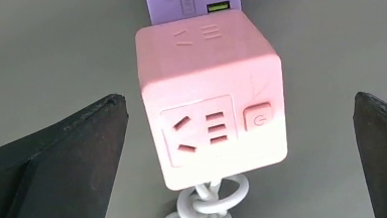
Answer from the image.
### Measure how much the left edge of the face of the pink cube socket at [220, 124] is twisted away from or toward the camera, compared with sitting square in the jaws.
14 deg toward the camera.

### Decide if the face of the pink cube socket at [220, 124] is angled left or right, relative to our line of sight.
Right.

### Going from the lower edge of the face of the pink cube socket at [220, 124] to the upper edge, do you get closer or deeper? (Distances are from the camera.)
Closer.

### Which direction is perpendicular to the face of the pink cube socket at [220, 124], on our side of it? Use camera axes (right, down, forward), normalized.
(0.14, 0.53, -0.83)

